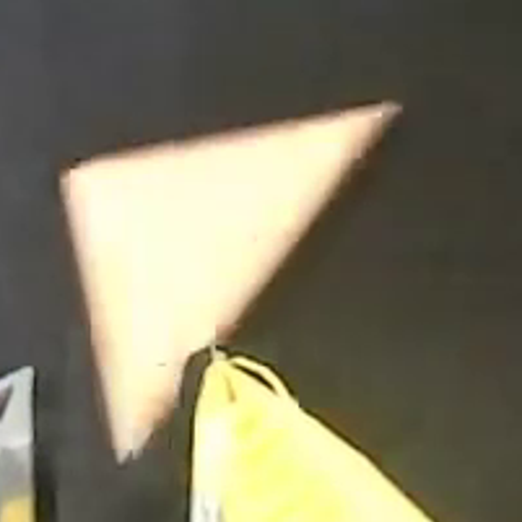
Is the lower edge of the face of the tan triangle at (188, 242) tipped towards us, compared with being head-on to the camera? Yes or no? no
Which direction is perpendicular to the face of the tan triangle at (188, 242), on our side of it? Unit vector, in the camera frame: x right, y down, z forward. (0.05, 0.19, -0.98)
